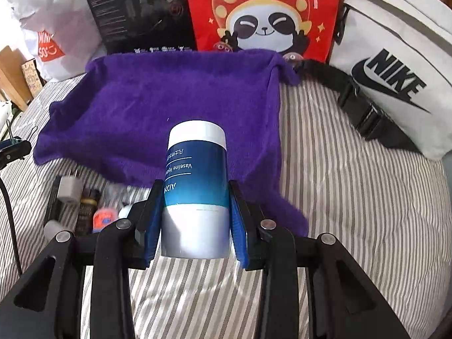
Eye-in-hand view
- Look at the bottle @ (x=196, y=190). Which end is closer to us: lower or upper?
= lower
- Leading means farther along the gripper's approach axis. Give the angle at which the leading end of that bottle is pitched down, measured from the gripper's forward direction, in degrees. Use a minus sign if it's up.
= -46
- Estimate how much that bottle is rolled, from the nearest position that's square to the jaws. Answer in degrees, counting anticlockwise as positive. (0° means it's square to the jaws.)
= -1
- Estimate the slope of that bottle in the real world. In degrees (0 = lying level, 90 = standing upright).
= 9°
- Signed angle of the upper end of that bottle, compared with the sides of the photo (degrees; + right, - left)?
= 1
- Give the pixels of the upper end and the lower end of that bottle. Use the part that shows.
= (x=197, y=120) and (x=195, y=258)
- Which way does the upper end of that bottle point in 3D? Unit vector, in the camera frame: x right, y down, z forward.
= (-0.05, -0.95, 0.32)
